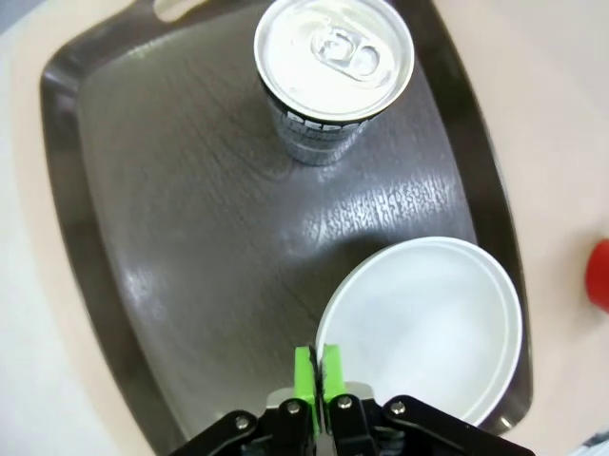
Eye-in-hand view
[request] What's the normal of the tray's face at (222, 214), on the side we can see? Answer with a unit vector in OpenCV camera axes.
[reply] x=0.01, y=0.07, z=-1.00
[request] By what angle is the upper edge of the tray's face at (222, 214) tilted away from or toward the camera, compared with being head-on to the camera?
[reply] Toward the camera by 2°.
